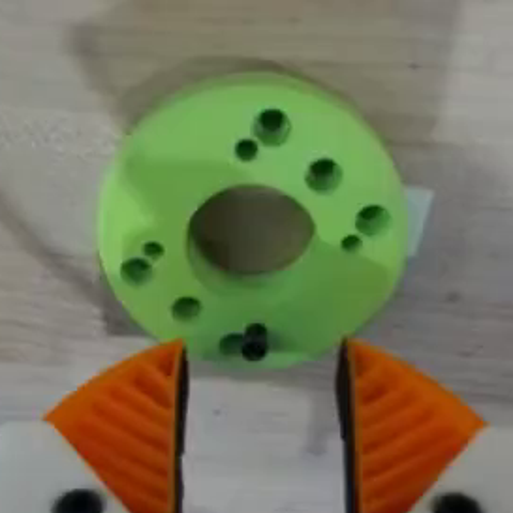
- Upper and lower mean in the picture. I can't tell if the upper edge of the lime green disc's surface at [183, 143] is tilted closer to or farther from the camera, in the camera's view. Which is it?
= closer
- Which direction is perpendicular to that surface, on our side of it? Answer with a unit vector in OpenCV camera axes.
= (-0.01, 0.45, -0.90)
